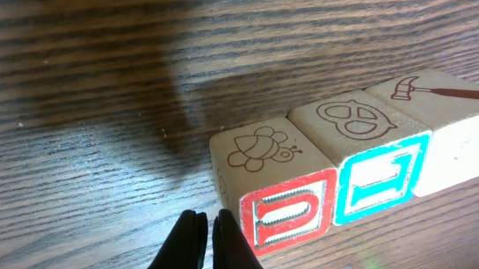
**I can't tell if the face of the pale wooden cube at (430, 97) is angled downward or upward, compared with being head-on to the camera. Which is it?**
up

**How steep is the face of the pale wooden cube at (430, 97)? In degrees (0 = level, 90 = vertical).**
89°

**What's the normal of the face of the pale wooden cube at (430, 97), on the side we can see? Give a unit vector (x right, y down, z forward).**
[-0.11, -0.79, -0.60]

